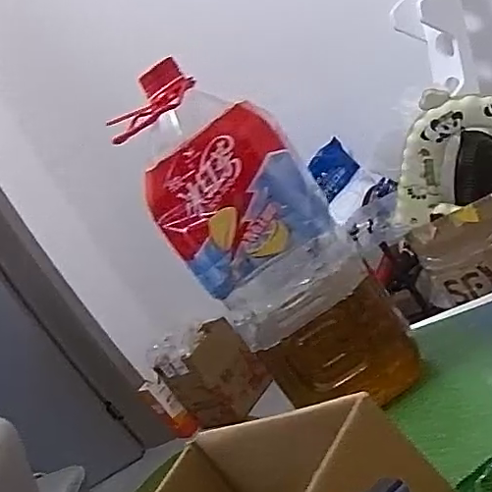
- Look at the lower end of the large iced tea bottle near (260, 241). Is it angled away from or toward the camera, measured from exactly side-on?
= away
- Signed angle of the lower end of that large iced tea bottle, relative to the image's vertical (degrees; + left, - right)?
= -33
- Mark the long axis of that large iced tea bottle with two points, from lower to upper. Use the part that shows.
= (377, 411) and (154, 66)
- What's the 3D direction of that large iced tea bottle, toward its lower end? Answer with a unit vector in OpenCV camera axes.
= [0.56, 0.82, 0.13]
